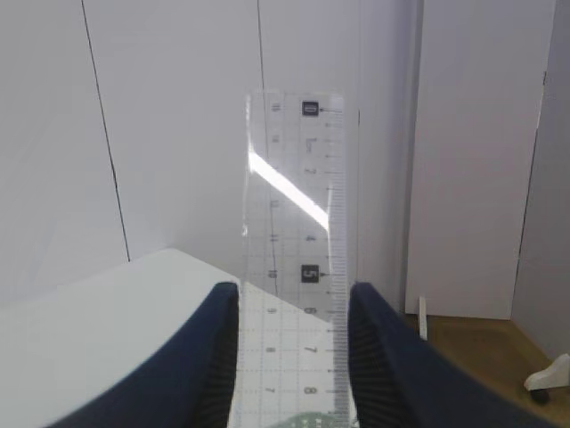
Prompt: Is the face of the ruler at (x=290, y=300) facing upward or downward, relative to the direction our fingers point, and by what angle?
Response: up by 35 degrees

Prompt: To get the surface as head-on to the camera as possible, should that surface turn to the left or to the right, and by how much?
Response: turn it left by 4 degrees

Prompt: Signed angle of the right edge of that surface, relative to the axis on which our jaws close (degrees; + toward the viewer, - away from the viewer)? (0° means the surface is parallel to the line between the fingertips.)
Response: -4

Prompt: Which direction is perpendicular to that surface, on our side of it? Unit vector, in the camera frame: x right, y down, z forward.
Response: (0.06, -0.21, -0.98)

